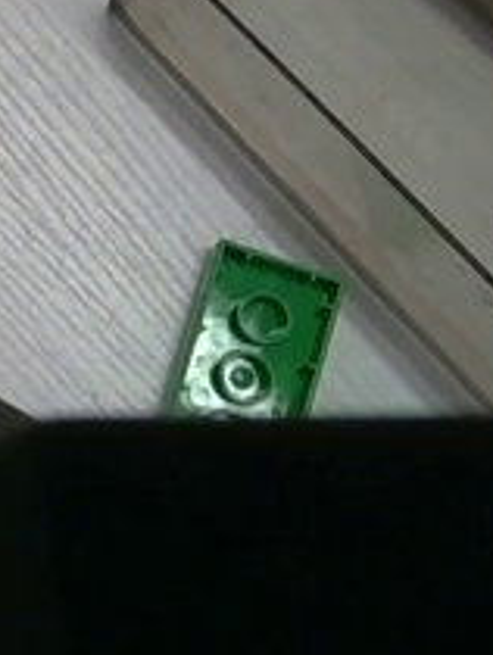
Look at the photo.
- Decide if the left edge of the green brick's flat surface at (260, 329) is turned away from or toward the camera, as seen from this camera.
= Toward the camera
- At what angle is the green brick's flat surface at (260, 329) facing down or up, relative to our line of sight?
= Up by 4 degrees
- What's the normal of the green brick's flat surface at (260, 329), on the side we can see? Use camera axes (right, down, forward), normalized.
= x=0.14, y=-0.06, z=-0.99
